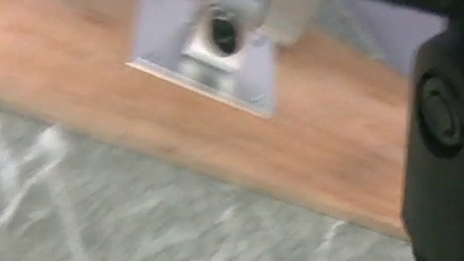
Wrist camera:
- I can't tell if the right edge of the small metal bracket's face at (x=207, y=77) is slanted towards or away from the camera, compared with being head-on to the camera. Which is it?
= away
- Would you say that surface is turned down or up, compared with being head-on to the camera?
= up
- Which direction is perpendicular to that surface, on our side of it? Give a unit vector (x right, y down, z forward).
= x=0.36, y=-0.65, z=-0.67
